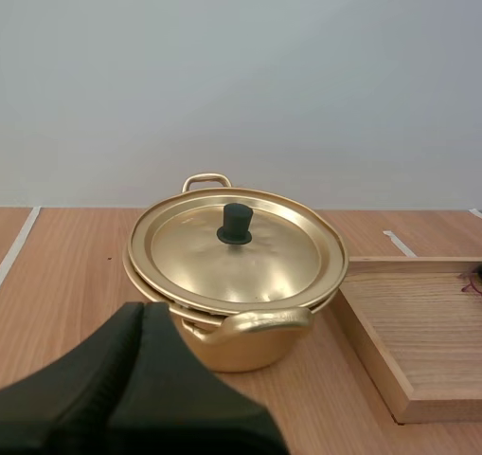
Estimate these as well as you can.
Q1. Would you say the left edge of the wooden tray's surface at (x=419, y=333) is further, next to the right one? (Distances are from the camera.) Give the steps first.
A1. Normal (right, down, forward): (0.11, -0.86, -0.49)
Result: No.

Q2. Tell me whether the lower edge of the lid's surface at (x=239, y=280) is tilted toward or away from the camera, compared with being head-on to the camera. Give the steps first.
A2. Normal (right, down, forward): (0.11, -0.85, -0.51)
Result: Toward the camera.

